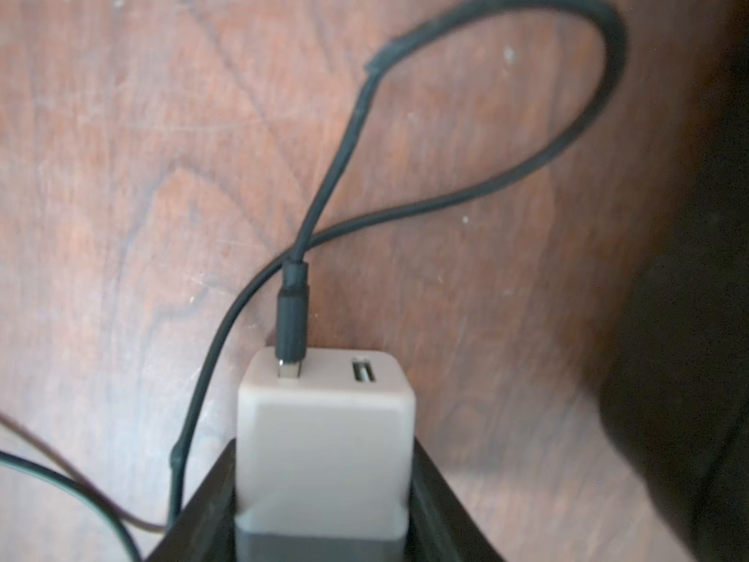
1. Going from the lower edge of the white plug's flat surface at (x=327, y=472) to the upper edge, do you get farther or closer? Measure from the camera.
closer
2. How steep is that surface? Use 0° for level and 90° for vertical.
7 deg
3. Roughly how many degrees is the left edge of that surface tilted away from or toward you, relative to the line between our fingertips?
1 deg toward
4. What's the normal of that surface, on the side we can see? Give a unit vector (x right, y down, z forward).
x=0.16, y=0.08, z=-0.98
